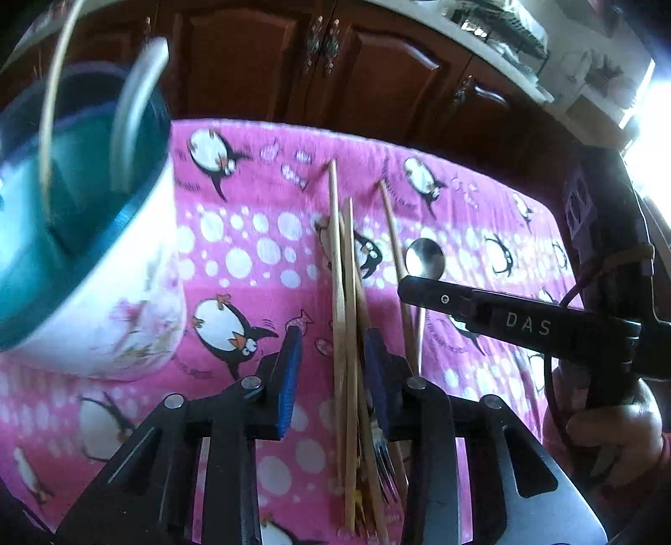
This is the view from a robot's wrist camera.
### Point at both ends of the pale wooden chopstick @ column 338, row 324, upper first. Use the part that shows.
column 333, row 159 and column 341, row 486

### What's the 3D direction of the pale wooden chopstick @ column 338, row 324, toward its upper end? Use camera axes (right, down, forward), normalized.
x=-0.02, y=-0.91, z=0.42

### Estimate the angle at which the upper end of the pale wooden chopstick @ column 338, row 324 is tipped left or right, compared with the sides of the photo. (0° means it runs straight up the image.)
1 deg left.

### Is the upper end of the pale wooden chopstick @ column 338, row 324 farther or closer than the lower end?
Farther.

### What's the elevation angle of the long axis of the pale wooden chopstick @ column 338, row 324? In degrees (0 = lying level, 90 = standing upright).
8 deg.

